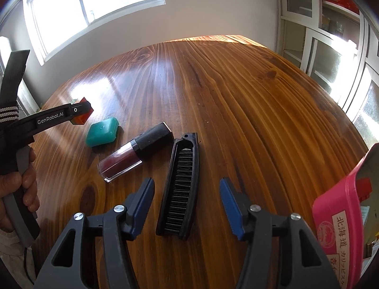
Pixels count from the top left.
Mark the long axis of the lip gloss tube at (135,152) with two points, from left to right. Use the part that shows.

(101,175) and (170,129)

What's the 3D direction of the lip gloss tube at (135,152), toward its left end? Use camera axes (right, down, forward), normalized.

x=-0.82, y=0.54, z=-0.17

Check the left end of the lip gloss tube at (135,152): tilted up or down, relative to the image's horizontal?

Down

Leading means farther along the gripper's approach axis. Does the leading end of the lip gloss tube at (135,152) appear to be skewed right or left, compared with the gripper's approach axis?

Right

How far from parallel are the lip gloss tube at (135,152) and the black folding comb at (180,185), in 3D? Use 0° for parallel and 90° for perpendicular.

51 deg

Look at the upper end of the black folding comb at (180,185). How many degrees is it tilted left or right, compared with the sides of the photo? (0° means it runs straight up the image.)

Right by 9 deg

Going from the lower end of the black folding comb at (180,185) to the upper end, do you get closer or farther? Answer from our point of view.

Farther

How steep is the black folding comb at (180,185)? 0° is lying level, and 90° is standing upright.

1 deg

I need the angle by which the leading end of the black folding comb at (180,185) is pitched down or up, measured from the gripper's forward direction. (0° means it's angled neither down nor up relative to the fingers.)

Up by 37 deg

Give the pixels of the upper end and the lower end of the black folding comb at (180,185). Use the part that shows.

(188,131) and (172,238)

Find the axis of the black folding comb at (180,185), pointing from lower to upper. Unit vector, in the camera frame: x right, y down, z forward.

x=0.11, y=-0.79, z=0.60

